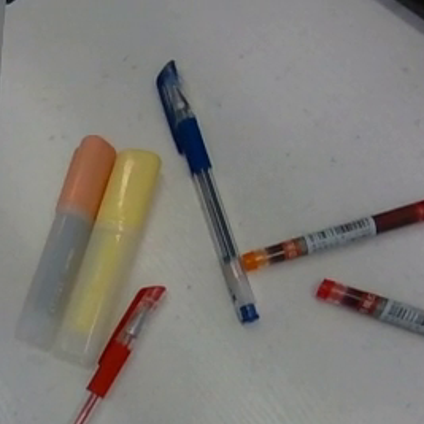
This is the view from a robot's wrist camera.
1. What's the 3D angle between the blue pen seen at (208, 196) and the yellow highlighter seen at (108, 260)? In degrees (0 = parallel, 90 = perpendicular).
34 degrees
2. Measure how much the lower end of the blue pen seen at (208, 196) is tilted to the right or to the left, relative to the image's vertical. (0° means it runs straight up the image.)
19 degrees to the right
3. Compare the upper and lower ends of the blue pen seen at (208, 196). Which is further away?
The upper end
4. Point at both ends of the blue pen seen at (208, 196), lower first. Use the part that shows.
(250, 322) and (164, 65)
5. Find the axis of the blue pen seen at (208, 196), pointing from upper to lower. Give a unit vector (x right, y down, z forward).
(0.32, 0.89, -0.31)
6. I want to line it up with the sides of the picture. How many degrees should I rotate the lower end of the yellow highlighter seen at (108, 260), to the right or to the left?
Turn it 18 degrees to the right
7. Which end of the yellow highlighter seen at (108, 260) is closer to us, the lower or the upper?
The lower end
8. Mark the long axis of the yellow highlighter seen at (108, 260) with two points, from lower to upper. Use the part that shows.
(74, 362) and (143, 150)
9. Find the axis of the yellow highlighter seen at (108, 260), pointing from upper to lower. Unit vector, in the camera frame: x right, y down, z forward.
(-0.26, 0.93, -0.27)
